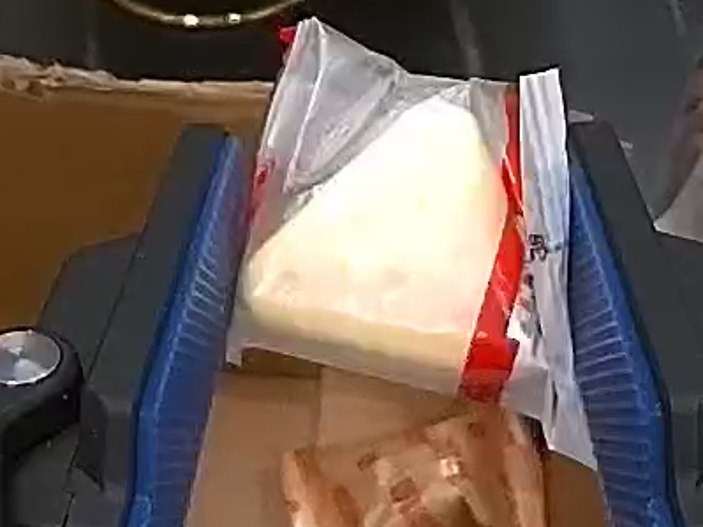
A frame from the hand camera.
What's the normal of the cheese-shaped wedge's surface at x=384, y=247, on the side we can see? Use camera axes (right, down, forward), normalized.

(-0.15, -0.31, -0.94)

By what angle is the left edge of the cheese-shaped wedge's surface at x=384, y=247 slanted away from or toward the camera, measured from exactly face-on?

8 degrees away

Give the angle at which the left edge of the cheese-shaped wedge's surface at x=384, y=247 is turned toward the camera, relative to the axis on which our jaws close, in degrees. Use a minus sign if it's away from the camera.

-7

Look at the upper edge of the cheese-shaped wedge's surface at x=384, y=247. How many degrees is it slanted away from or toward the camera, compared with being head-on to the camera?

19 degrees away

